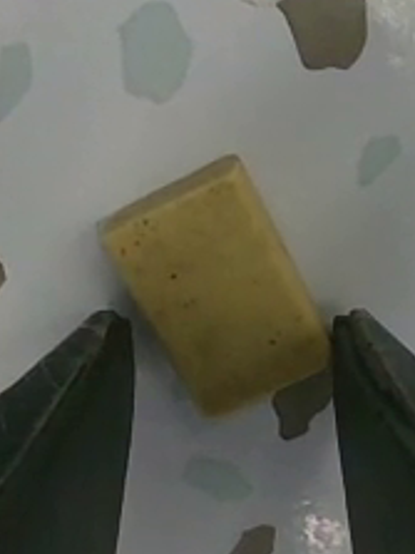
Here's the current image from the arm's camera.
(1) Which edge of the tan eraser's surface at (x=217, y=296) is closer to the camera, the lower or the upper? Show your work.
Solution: Normal (right, down, forward): x=-0.07, y=0.28, z=-0.96
Result: Upper
